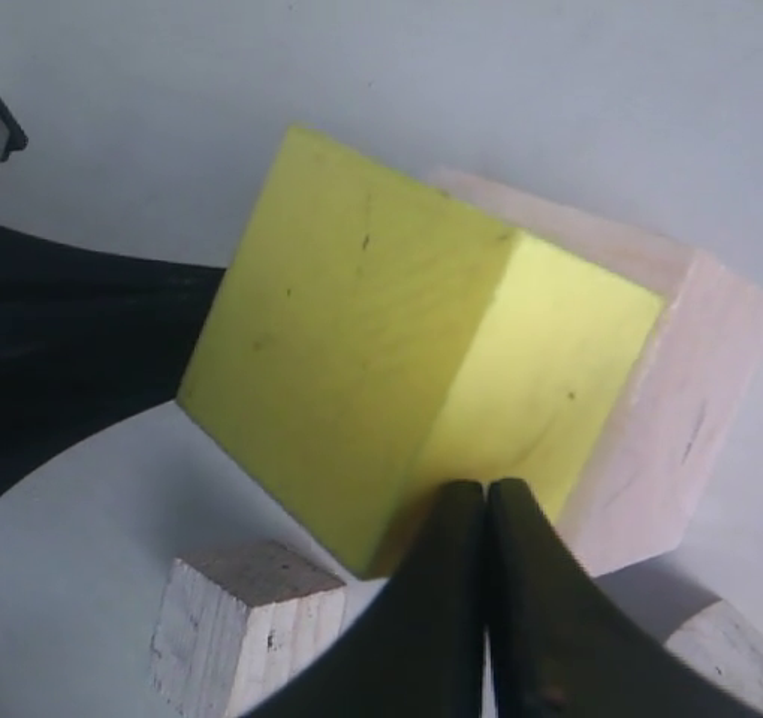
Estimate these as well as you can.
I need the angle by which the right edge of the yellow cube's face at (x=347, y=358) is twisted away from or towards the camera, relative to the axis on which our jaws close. towards by 37°
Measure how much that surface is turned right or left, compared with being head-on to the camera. left by 46°
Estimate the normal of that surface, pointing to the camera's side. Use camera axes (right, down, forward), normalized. x=-0.68, y=-0.12, z=-0.73
